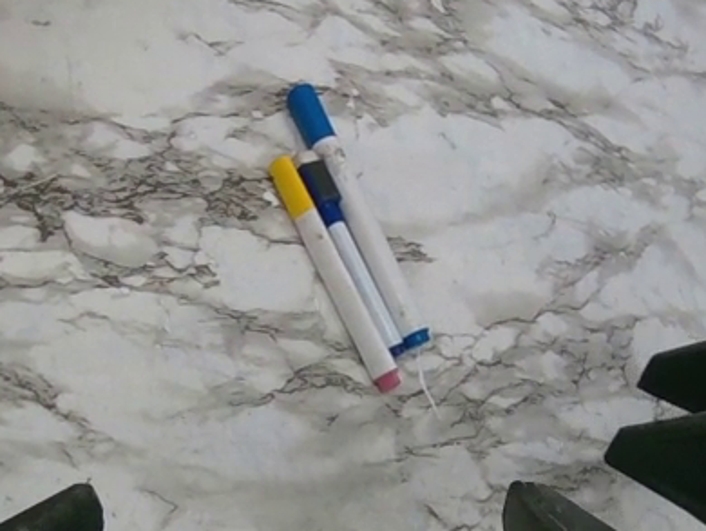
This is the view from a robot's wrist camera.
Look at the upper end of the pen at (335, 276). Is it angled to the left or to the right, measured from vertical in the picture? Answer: to the left
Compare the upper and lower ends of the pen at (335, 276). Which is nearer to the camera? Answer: the lower end
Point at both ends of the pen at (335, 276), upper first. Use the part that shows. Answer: (276, 159) and (391, 389)
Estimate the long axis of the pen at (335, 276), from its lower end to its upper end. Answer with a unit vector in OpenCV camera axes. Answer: [-0.44, -0.86, 0.25]
